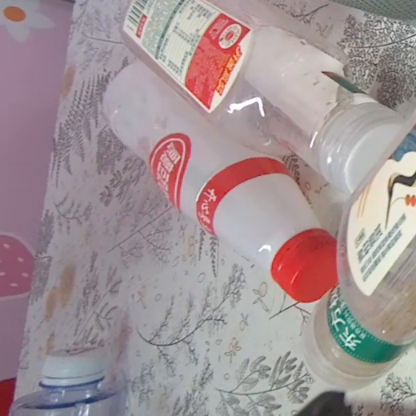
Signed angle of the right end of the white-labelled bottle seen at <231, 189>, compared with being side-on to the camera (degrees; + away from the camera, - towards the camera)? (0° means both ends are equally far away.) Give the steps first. Ends: right <337, 282>; left <105, 79>
Axis, left to right (right, down, forward): [0.49, 0.52, -0.70]
Result: -46
